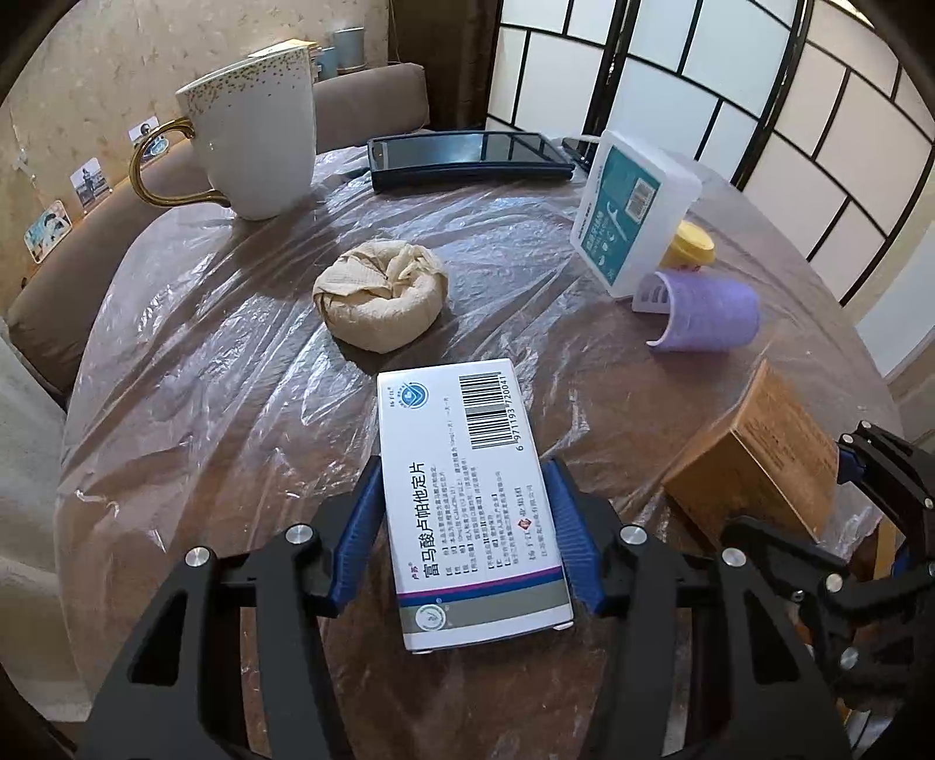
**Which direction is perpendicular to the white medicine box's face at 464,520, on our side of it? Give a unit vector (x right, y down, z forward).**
x=0.06, y=-0.51, z=-0.86

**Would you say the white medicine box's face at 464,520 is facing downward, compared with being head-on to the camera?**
No

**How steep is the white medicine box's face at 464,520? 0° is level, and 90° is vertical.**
1 degree

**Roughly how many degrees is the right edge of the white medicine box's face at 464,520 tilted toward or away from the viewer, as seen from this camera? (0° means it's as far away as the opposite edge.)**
3 degrees away from the viewer

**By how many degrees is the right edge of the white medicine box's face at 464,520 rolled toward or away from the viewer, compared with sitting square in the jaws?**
2 degrees away from the viewer

